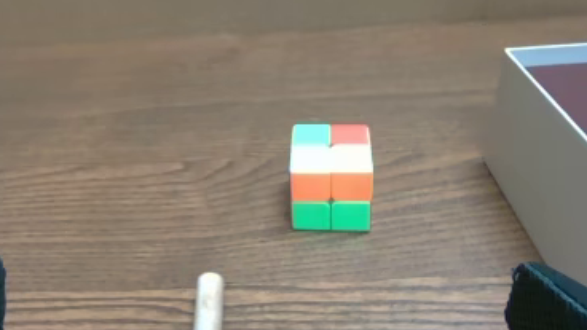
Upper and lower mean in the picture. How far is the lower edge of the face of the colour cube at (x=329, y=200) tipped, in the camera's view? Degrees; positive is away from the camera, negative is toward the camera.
43
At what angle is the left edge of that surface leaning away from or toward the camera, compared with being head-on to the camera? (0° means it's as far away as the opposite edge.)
0°.
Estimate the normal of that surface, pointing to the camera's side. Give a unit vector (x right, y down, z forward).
x=-0.05, y=0.64, z=-0.77
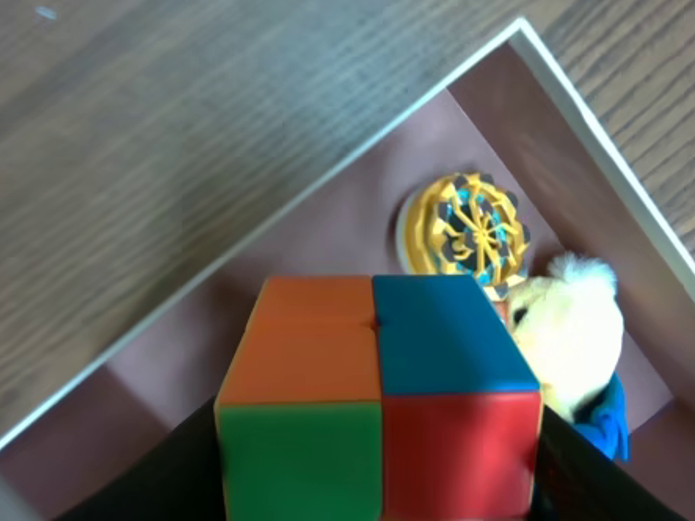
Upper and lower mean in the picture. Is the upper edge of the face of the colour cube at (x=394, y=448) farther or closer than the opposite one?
Closer.
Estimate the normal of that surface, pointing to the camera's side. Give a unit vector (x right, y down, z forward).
x=0.03, y=0.23, z=-0.97
